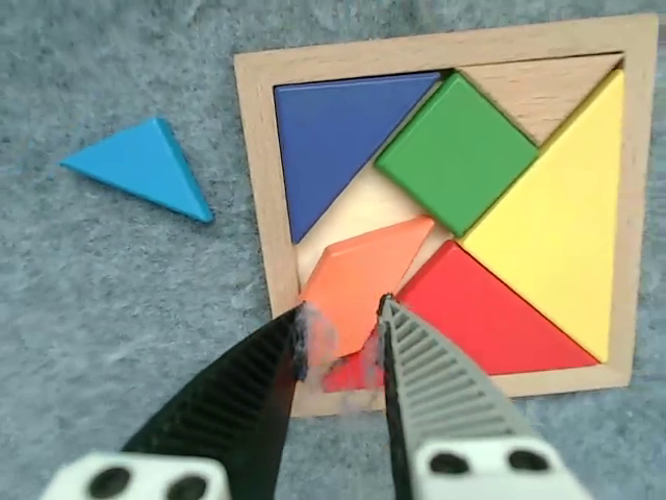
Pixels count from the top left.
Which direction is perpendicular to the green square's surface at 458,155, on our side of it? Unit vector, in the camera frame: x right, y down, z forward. x=0.02, y=0.26, z=-0.96
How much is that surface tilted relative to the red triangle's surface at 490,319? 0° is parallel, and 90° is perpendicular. 1 degree
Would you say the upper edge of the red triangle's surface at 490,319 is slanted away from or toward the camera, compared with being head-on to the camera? toward
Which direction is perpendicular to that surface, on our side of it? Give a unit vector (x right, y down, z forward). x=0.01, y=0.28, z=-0.96
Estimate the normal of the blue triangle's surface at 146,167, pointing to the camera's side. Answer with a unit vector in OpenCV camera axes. x=0.00, y=0.24, z=-0.97
